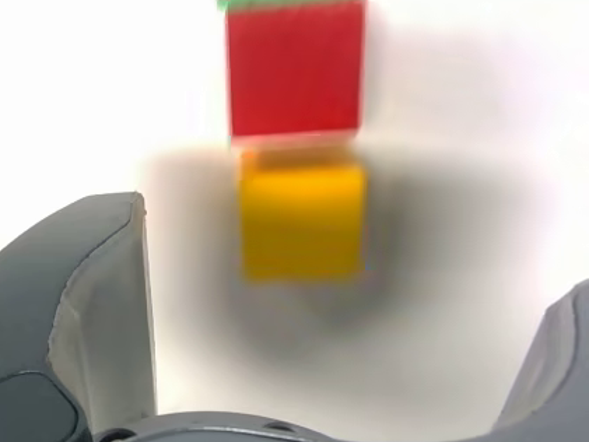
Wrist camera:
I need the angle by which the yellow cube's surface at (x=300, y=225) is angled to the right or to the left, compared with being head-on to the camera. 4° to the right
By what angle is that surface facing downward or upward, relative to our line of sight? 21° downward
